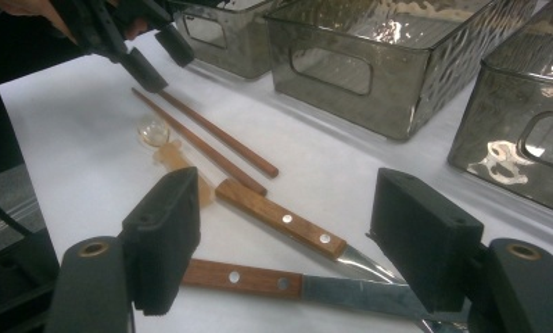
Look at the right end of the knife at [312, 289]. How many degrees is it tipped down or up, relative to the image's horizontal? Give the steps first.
Ends: right [463, 309]; left [184, 270]
Result: 8° down.

